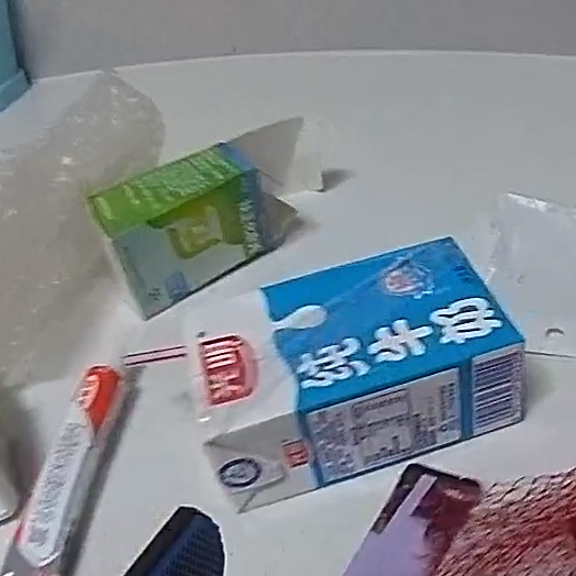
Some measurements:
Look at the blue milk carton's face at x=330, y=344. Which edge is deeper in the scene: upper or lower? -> upper
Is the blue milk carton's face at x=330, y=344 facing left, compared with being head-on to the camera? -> yep
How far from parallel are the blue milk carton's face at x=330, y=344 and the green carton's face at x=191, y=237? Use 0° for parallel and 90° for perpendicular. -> 86°
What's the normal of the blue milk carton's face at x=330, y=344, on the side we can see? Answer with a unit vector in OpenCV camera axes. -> [-0.19, -0.77, -0.61]
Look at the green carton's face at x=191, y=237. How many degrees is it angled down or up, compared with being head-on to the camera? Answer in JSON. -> {"direction": "down", "degrees": 30}
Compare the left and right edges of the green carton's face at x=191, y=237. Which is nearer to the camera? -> left
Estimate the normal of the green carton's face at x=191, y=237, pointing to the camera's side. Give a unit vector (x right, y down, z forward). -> [0.50, 0.52, -0.69]
